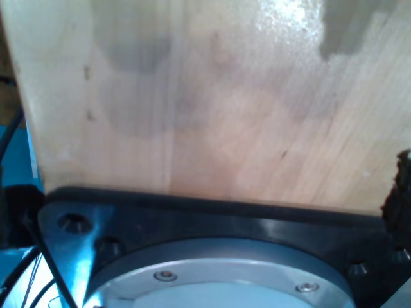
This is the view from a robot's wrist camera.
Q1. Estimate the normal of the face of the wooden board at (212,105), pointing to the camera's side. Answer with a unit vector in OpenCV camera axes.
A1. x=-0.02, y=0.69, z=-0.72

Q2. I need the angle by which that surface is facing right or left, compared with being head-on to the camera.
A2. 0°

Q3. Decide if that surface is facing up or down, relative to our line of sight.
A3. Down

